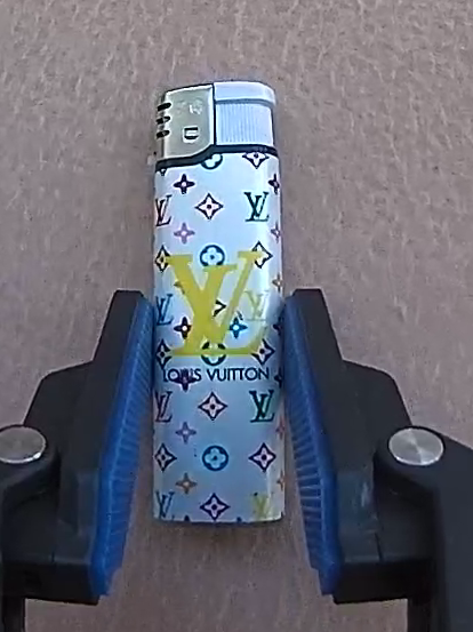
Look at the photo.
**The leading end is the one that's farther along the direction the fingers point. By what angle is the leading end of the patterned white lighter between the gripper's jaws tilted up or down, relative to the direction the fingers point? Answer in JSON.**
{"direction": "up", "degrees": 54}

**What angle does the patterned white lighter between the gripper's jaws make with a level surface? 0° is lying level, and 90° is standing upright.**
1°

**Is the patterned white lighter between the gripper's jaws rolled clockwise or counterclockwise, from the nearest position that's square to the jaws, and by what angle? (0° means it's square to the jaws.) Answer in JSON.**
{"direction": "clockwise", "degrees": 1}

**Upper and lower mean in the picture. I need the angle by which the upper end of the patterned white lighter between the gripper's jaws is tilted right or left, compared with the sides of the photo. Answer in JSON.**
{"direction": "right", "degrees": 1}

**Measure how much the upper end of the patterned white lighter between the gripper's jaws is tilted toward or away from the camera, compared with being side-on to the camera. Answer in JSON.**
{"direction": "away", "degrees": 8}

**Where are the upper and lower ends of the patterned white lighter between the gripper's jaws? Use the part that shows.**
(219, 81) and (213, 523)

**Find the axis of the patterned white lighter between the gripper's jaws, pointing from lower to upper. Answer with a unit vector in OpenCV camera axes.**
x=0.01, y=-0.99, z=0.11

